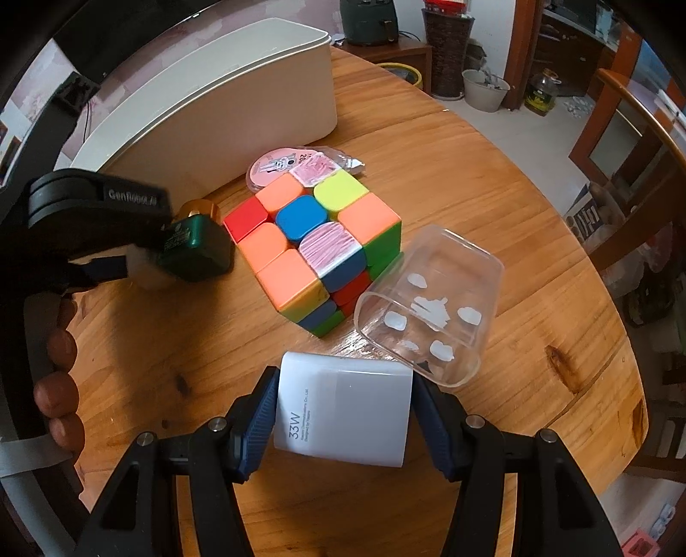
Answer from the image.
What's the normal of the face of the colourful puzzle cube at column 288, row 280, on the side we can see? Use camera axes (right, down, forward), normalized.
(-0.17, -0.37, -0.91)
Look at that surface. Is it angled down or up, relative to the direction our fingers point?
up
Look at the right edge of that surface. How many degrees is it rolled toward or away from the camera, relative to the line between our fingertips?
9° toward
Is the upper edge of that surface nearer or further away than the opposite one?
further away
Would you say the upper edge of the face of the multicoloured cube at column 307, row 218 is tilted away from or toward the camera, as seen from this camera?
away
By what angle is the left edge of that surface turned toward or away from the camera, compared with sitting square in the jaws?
9° away
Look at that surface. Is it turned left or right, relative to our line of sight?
left
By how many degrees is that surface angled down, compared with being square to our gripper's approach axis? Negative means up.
-32
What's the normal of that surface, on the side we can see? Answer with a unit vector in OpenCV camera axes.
(-0.17, -0.37, -0.91)
